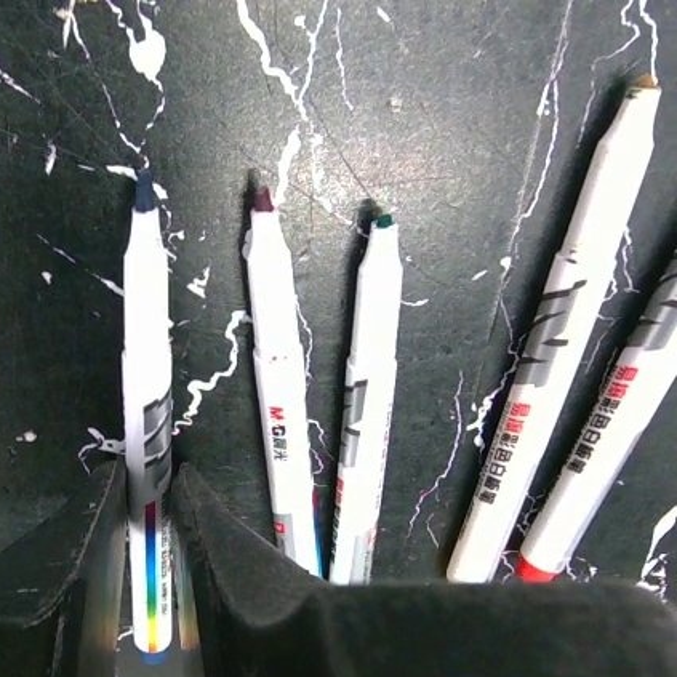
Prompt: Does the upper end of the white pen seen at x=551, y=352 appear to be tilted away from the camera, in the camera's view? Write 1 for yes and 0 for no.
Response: 0

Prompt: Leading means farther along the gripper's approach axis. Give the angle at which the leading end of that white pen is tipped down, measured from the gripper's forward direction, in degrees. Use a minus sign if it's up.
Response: -73

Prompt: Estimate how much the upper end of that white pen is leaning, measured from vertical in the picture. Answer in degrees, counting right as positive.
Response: 20

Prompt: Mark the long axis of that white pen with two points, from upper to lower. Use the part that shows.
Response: x=651, y=76 and x=467, y=587

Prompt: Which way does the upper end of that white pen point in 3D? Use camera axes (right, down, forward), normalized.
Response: (0.12, -0.88, -0.46)

